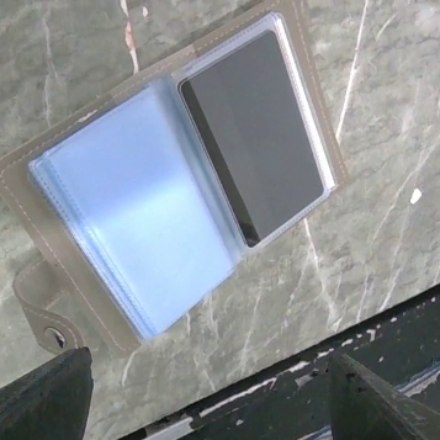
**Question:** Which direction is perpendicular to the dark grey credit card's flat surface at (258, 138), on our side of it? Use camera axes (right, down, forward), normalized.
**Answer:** [0.54, 0.18, -0.82]

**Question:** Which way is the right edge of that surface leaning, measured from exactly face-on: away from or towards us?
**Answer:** Away from us

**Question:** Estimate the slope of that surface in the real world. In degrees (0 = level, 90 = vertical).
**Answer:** 2 deg

